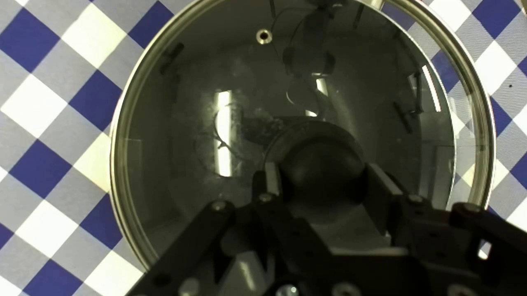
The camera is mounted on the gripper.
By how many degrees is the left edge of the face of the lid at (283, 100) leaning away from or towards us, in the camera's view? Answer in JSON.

{"direction": "towards", "degrees": 5}

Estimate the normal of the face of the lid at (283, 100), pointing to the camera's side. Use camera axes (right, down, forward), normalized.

(0.02, 0.10, -1.00)

